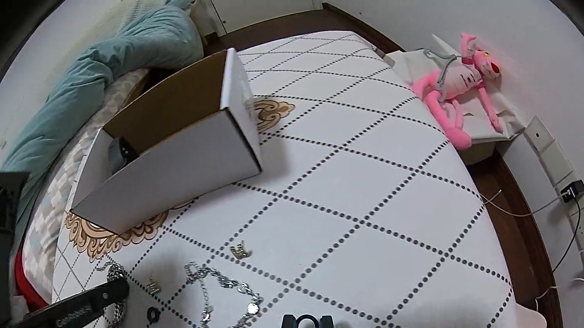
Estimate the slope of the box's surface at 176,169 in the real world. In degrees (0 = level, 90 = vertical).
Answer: 89°
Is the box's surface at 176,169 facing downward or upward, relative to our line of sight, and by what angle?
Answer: Downward by 49°
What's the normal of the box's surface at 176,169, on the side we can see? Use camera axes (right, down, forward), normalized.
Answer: (0.19, 0.75, -0.63)
